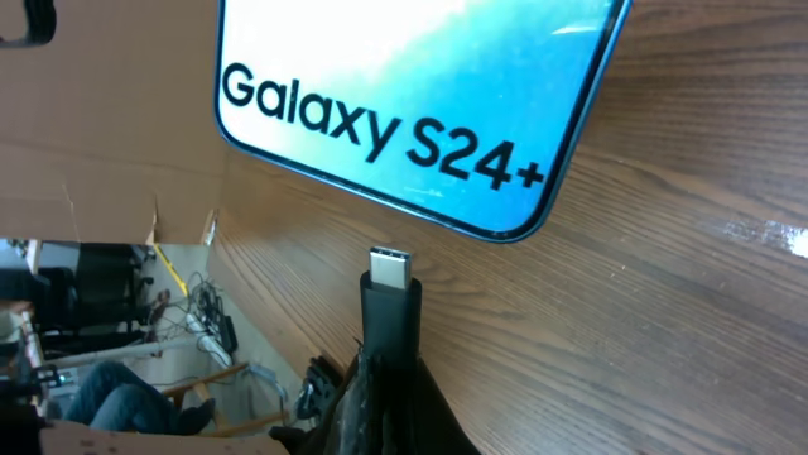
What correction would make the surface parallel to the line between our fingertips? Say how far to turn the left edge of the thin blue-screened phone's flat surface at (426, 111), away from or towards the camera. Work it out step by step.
Normal (right, down, forward): x=-0.35, y=0.23, z=-0.91
Line between the fingertips: x=1.00, y=0.01, z=0.00
Result: turn it towards the camera by 21°
